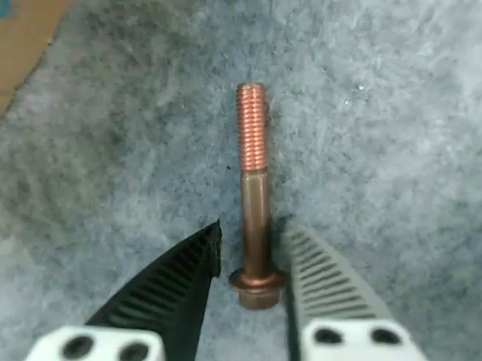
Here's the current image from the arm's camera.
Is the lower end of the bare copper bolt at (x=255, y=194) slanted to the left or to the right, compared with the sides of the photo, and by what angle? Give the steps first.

Ends: lower (x=257, y=308); upper (x=252, y=83)
Result: Right by 1 degree

